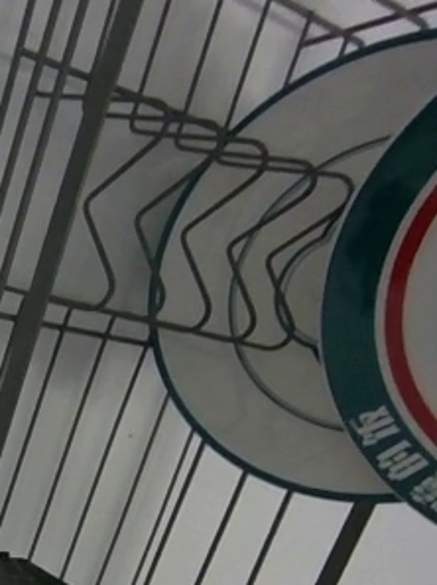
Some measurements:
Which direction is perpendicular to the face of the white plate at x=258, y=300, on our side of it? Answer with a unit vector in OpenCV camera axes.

(-0.48, -0.14, -0.86)

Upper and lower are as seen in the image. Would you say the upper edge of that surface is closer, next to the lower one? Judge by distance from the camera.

no

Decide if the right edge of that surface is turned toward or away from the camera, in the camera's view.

toward the camera

